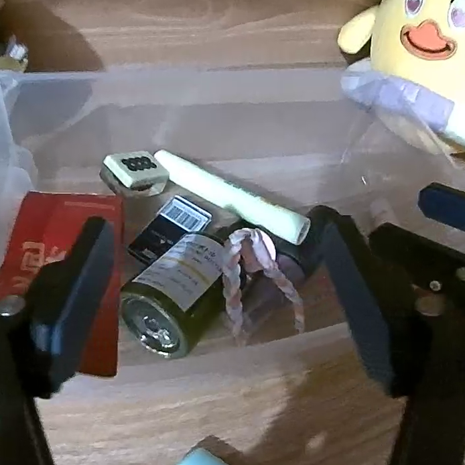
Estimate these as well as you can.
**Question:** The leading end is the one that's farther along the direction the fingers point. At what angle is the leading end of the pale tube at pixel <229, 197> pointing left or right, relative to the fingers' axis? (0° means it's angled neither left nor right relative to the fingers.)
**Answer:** Left by 51°

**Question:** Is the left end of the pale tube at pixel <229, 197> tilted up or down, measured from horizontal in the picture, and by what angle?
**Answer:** Up by 27°

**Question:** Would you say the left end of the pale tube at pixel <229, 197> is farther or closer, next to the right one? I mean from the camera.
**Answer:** Farther

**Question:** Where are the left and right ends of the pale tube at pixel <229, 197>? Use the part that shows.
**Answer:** <153, 156> and <306, 235>

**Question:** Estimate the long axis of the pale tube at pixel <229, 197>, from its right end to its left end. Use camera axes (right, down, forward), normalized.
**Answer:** x=-0.79, y=-0.45, z=0.42

